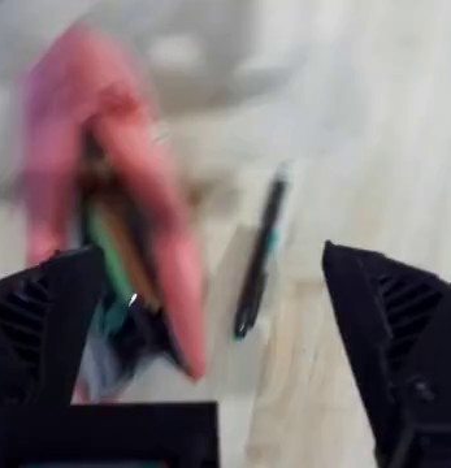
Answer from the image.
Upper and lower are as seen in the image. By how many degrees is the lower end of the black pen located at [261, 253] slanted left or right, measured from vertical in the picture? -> left by 14°
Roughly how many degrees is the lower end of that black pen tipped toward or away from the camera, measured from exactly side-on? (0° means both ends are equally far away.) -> away by 8°
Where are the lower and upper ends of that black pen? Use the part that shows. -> [239, 339] and [282, 168]
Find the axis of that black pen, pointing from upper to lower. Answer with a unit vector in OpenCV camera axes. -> x=-0.23, y=0.97, z=0.12
